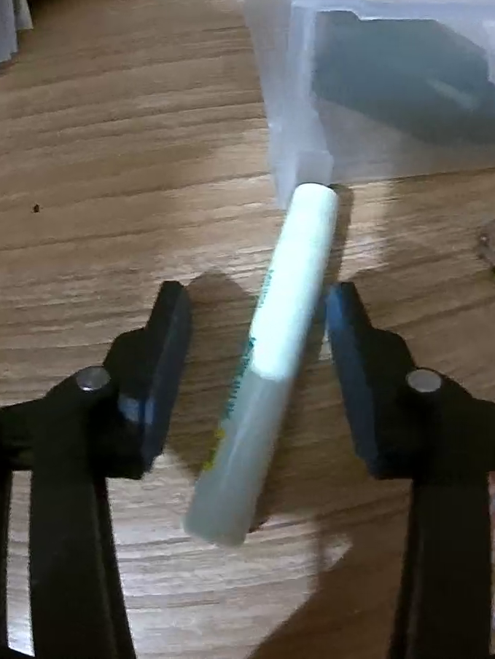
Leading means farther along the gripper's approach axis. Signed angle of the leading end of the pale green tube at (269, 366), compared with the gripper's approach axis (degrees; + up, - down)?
39
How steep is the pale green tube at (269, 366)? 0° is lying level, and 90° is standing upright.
1 degree
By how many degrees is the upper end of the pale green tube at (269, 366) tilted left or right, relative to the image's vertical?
right by 17 degrees
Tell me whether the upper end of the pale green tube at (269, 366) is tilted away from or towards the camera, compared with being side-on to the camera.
away
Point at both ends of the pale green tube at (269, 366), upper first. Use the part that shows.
(320, 184) and (211, 542)
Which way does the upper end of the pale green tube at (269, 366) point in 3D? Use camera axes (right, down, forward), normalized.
[0.29, -0.92, 0.28]
